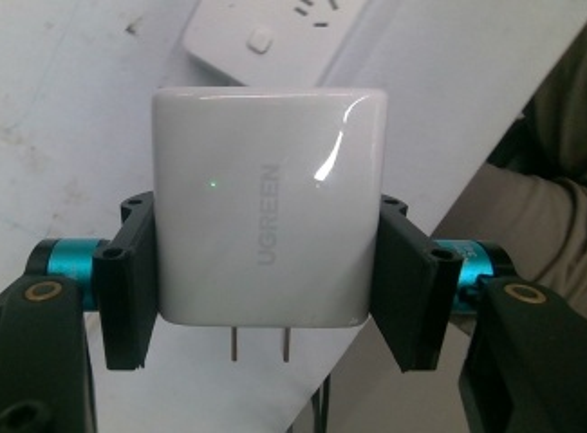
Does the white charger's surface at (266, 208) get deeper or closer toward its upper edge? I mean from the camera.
Closer.
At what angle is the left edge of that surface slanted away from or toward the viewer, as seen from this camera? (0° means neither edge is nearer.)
3° toward.
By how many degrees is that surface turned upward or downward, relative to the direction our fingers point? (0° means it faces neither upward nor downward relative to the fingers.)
6° up.
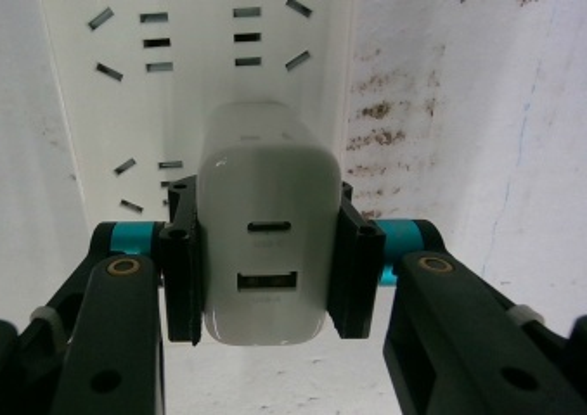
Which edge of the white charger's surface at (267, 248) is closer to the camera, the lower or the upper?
Upper.
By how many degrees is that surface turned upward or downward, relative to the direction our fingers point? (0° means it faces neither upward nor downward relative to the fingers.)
5° down.
